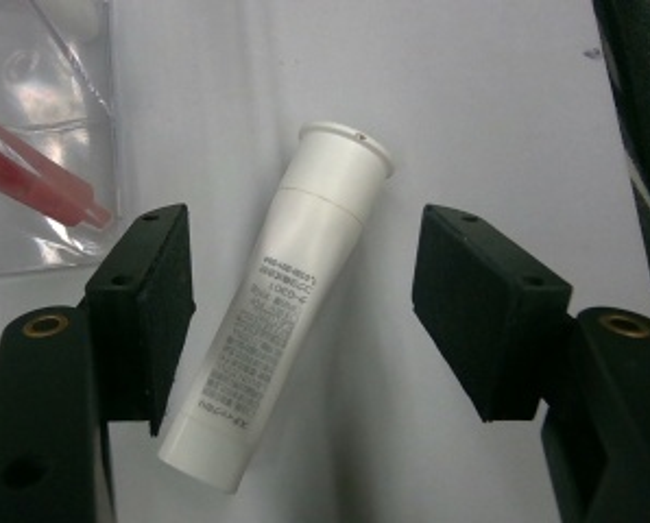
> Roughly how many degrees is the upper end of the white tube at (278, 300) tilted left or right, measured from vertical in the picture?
right by 26°
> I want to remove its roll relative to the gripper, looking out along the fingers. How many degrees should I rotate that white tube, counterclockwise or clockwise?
turn it counterclockwise by 28°
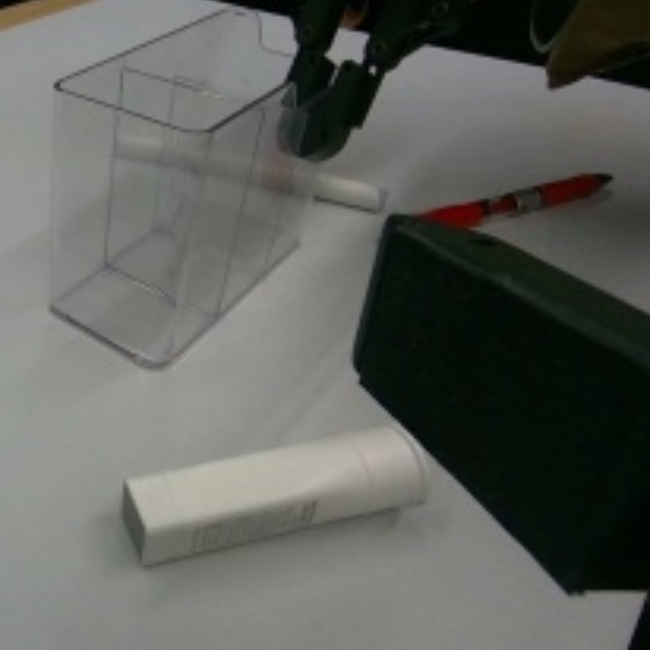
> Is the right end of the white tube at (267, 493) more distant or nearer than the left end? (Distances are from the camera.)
more distant
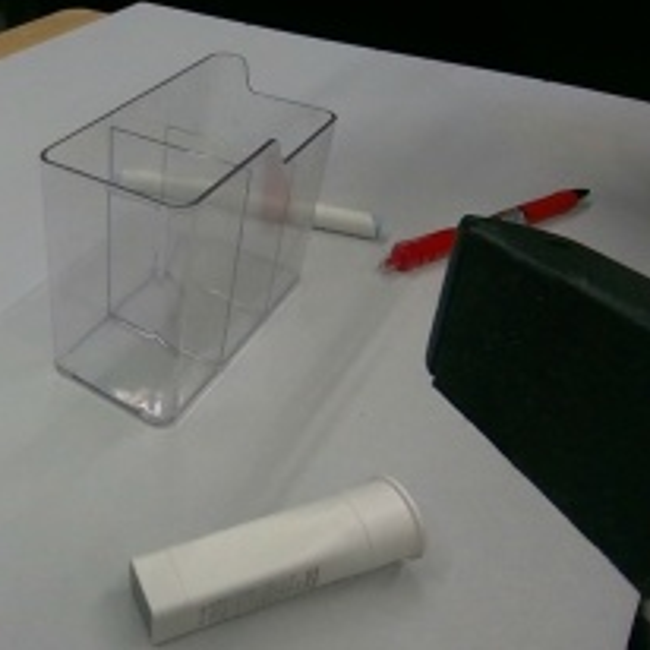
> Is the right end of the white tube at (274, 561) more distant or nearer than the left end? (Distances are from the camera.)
more distant
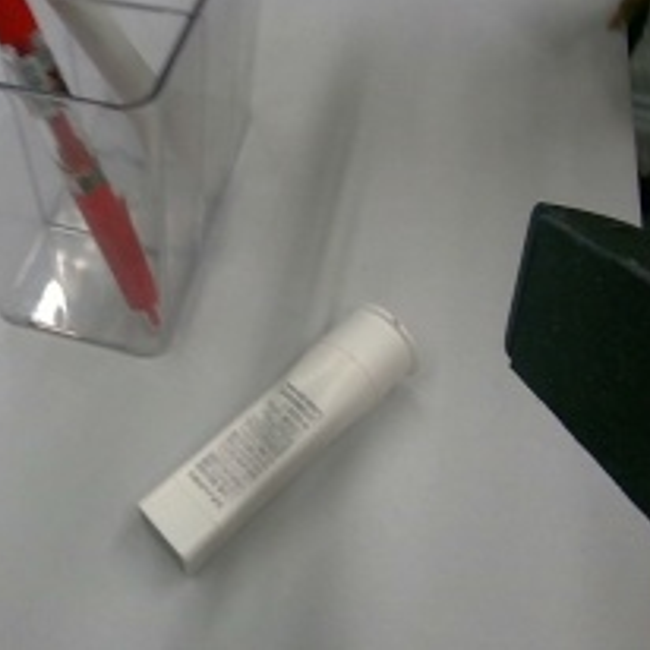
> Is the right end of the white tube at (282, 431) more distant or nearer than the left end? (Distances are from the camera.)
more distant
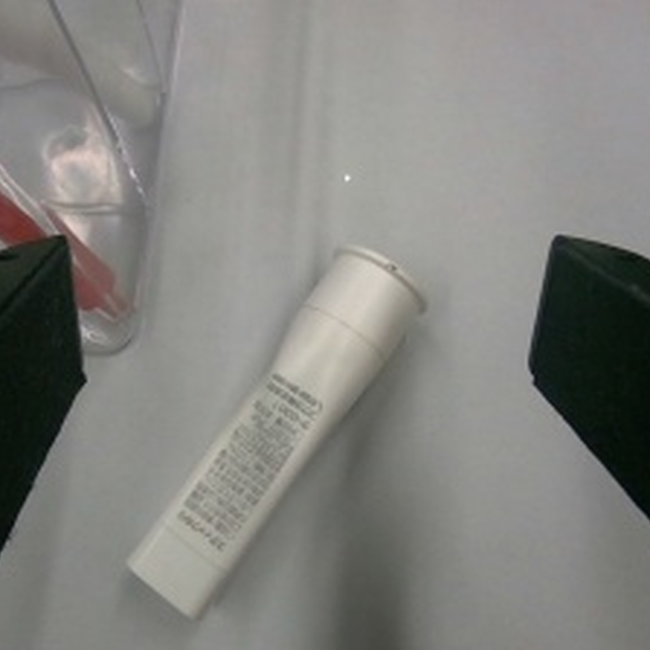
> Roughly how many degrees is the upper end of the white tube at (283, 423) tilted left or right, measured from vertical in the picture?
right by 35°
